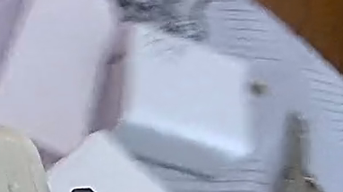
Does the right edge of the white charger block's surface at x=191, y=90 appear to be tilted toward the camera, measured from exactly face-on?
Nope
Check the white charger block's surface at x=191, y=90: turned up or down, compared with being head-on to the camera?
Up
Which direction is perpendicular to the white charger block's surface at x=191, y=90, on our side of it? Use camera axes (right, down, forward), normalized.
(0.44, -0.48, -0.76)
